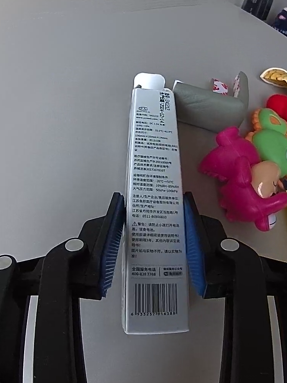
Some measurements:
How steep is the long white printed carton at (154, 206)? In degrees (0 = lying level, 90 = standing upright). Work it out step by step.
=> Ends: lower (152, 335); upper (155, 76)
Axis, upper to lower (right, down, forward): x=-0.03, y=0.90, z=-0.43
Up: x=0.15, y=-0.42, z=-0.89
Result: 0°
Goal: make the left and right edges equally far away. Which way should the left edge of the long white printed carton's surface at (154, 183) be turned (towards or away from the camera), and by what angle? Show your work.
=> Normal (right, down, forward): x=0.11, y=-0.42, z=-0.90
Result: turn it 10° away from the camera
